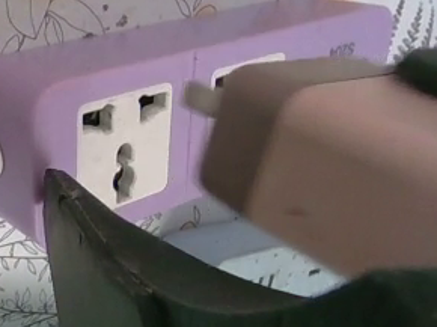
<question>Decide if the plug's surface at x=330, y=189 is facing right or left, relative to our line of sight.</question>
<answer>Left</answer>
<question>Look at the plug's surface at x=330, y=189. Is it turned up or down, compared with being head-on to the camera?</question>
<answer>Down</answer>
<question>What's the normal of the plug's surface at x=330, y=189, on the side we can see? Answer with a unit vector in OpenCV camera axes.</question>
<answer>[-0.58, 0.19, -0.79]</answer>
